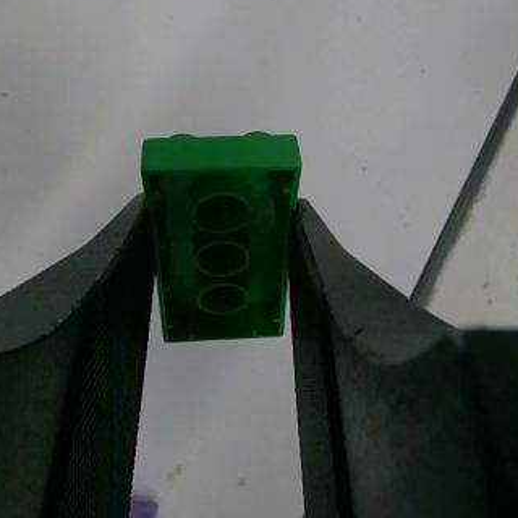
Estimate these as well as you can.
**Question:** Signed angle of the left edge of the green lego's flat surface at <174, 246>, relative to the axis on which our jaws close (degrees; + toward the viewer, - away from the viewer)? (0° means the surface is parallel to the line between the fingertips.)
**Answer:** 3

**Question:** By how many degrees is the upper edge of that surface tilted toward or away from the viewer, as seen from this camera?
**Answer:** 48° toward the viewer

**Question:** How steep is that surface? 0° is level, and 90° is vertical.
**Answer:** 53°

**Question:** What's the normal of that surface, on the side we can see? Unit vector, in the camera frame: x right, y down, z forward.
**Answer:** (0.05, 0.76, -0.65)

